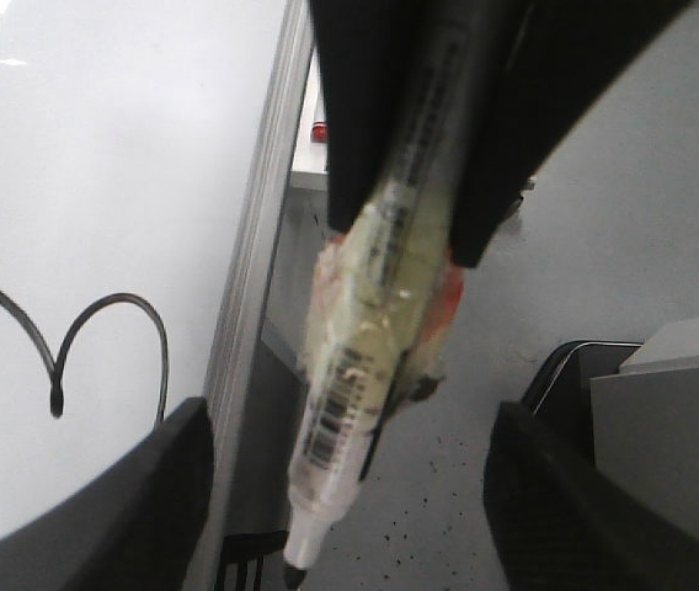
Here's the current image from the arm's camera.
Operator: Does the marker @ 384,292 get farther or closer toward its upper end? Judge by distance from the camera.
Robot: closer
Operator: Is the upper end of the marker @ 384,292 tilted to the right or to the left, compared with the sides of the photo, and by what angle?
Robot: right by 17 degrees
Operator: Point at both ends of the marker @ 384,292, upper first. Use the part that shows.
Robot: 472,0 and 295,590
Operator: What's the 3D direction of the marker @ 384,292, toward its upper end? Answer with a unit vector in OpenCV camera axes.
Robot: x=0.25, y=-0.89, z=-0.39
